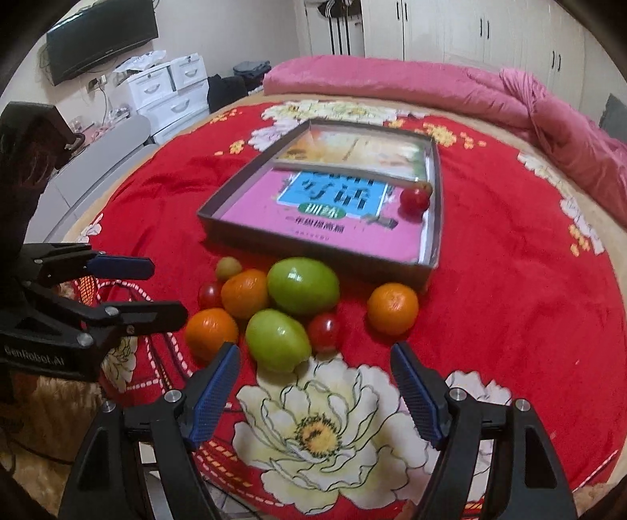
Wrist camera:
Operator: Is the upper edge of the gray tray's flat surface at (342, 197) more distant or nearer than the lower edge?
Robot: more distant
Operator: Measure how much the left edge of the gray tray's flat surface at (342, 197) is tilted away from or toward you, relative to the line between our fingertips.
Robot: away by 5 degrees
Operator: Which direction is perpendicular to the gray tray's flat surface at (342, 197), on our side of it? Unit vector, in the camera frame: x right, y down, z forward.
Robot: [-0.09, -0.62, -0.78]
